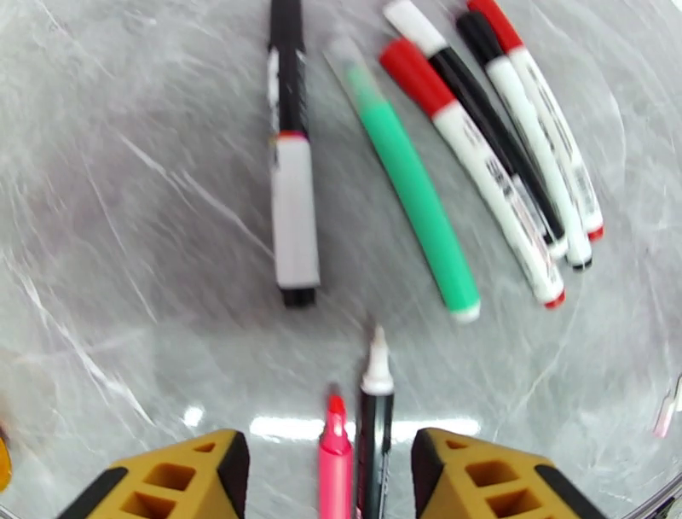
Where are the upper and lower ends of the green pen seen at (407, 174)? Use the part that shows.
(329, 37) and (472, 321)
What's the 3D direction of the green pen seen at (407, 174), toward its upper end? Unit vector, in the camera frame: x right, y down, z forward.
(-0.44, -0.90, -0.07)
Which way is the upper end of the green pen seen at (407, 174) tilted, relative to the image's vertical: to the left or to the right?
left
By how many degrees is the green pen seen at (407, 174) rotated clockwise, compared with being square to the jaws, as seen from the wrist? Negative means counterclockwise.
-28
